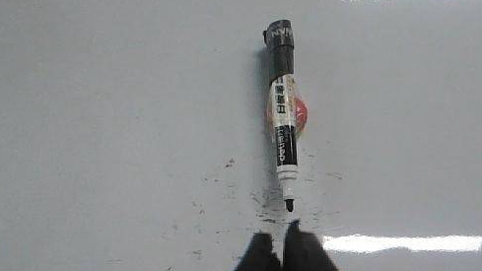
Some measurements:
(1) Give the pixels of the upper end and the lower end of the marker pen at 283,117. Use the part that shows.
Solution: 277,20 and 289,211
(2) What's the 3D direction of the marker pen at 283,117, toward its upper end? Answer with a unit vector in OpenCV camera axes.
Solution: [-0.04, -0.97, 0.23]
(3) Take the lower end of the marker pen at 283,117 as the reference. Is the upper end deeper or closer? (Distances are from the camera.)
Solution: Deeper.
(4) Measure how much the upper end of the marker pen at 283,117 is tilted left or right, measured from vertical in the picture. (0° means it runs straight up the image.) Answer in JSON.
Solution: {"direction": "left", "degrees": 4}
